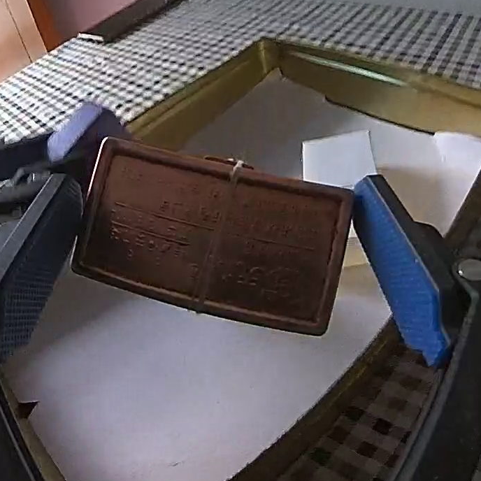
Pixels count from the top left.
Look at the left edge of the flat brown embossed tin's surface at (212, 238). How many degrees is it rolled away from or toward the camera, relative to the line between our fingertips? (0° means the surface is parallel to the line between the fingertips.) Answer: away from the camera by 4°
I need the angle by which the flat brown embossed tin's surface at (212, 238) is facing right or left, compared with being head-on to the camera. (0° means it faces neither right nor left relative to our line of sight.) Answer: left by 4°
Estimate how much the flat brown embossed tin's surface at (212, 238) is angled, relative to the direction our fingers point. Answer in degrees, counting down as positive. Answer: -44
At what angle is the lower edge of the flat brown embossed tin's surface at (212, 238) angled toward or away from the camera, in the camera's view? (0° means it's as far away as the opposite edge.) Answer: toward the camera by 6°
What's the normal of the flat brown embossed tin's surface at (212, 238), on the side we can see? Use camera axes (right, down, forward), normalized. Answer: x=0.00, y=-0.09, z=-1.00
